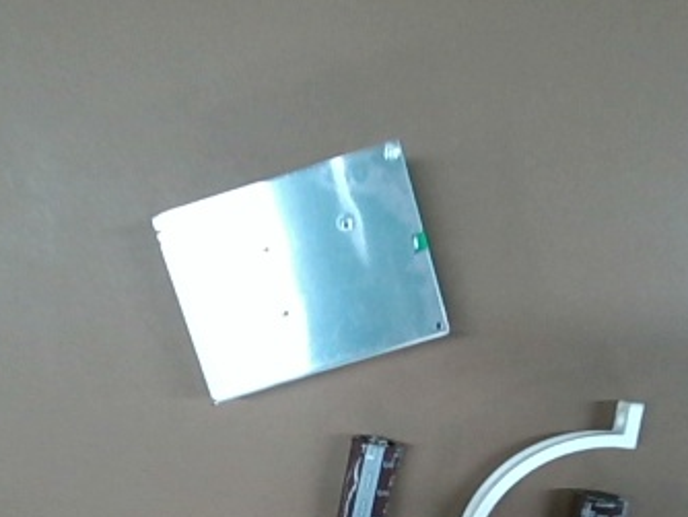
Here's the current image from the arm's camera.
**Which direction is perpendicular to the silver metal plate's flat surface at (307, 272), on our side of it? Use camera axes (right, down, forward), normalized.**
[0.00, -0.02, -1.00]

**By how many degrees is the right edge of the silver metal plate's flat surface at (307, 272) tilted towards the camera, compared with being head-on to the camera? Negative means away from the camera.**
3

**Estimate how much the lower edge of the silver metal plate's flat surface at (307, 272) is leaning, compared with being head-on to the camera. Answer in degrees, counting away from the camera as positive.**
0

